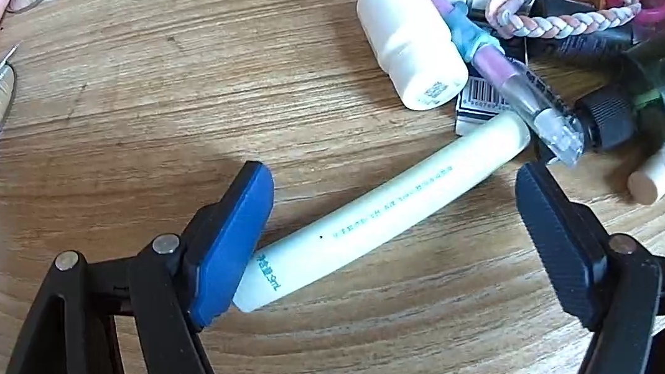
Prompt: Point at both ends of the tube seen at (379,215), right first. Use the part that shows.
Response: (521,119) and (230,296)

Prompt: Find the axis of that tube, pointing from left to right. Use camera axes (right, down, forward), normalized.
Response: x=0.86, y=-0.50, z=0.05

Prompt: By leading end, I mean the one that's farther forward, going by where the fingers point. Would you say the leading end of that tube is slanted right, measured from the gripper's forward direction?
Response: yes

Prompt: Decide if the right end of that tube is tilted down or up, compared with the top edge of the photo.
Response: up

